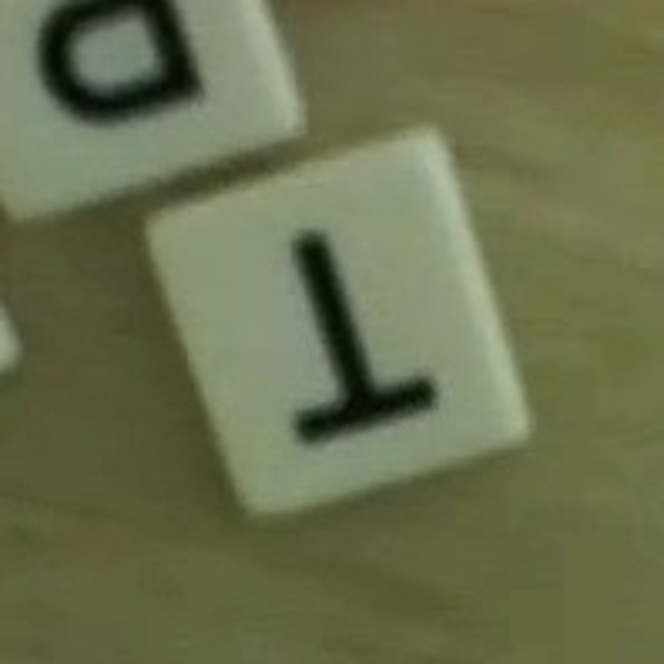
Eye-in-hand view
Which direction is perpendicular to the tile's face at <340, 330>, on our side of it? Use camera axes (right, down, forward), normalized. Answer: x=-0.11, y=0.05, z=-0.99
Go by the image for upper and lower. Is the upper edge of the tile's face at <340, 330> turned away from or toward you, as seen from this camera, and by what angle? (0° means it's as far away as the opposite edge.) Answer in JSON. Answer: {"direction": "toward", "degrees": 3}
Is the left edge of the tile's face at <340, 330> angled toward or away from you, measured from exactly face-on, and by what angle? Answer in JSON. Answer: {"direction": "away", "degrees": 6}
